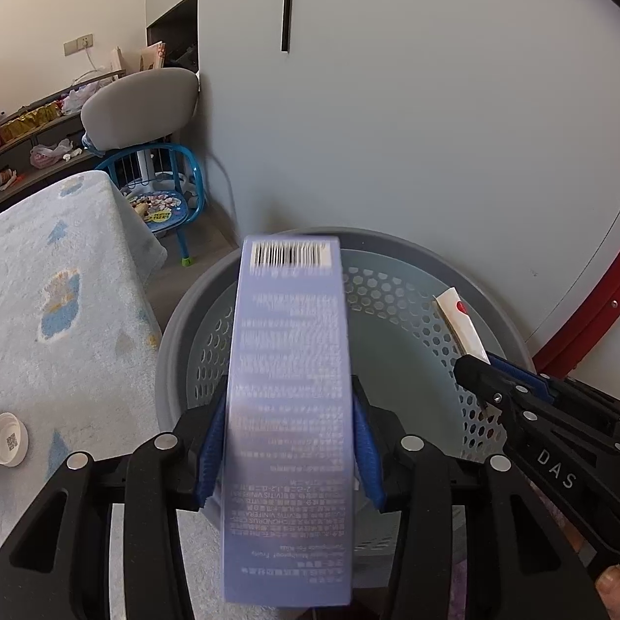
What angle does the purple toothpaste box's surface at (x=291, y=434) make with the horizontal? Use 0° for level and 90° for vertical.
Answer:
10°
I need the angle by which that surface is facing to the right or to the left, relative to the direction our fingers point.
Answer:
1° to the left
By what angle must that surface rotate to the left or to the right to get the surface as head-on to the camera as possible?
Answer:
0°
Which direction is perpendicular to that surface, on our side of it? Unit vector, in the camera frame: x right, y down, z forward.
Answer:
[0.06, -0.51, -0.86]
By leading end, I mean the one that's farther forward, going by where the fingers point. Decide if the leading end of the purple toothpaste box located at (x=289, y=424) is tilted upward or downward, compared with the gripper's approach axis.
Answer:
upward
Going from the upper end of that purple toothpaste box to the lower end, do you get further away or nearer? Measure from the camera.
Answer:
nearer
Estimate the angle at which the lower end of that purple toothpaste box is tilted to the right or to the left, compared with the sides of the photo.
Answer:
0°
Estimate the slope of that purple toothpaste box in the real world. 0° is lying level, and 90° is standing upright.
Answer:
9°
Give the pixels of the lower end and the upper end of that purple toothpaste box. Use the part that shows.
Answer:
(x=289, y=607) and (x=289, y=235)
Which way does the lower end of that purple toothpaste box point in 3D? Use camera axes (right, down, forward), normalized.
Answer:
[0.03, 0.86, -0.51]
